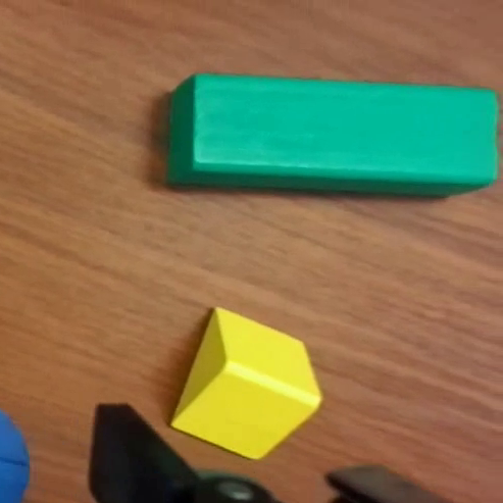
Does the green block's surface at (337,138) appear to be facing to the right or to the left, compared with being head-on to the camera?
To the right
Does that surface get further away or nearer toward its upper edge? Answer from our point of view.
Further away
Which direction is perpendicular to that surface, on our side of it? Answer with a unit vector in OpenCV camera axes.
x=0.50, y=-0.19, z=-0.85
